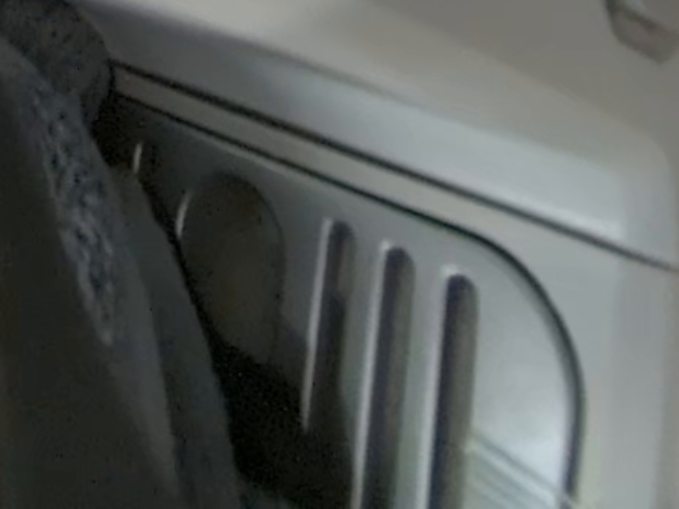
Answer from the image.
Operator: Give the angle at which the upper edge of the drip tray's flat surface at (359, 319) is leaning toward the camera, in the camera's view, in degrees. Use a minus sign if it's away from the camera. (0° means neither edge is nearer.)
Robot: 6
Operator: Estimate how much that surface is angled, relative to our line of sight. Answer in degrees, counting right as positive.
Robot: -21
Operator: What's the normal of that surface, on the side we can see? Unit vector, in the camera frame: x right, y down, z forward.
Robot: (-0.36, 0.06, -0.93)
